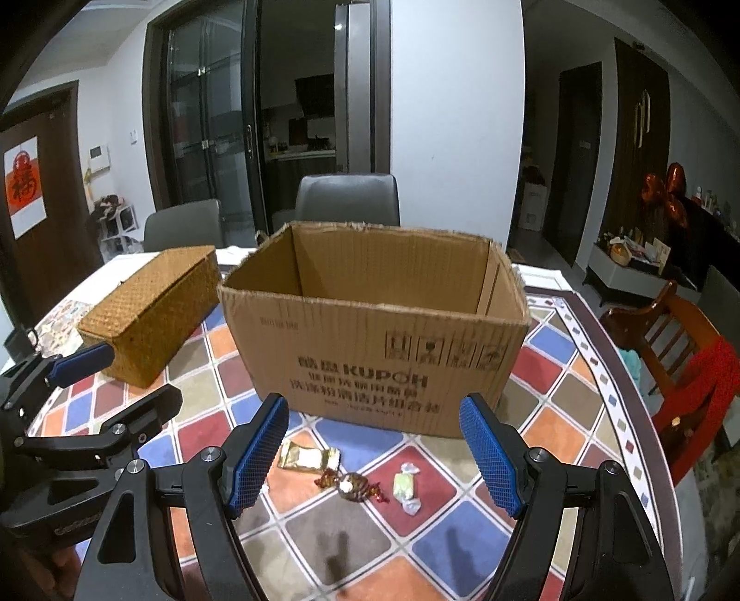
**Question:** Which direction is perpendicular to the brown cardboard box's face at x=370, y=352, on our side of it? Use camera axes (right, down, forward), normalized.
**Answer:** x=-0.22, y=0.56, z=-0.80

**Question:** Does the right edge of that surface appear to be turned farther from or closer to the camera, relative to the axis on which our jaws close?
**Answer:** closer

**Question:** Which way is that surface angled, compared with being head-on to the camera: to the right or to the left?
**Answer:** left

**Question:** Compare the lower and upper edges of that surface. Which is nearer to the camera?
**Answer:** upper

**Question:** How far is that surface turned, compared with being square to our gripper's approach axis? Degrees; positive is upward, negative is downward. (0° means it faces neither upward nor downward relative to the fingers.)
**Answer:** -24

